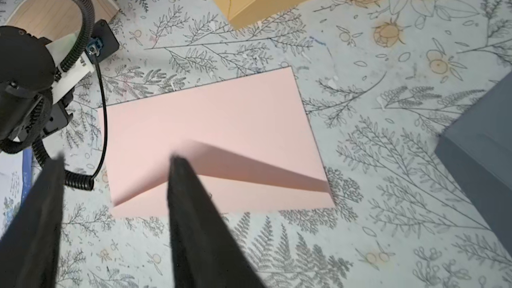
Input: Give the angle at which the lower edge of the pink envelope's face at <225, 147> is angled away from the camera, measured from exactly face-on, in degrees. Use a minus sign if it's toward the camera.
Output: 12
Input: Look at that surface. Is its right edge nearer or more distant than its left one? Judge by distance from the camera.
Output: nearer
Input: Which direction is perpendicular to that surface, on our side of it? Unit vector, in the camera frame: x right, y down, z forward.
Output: (-0.16, 0.19, -0.97)
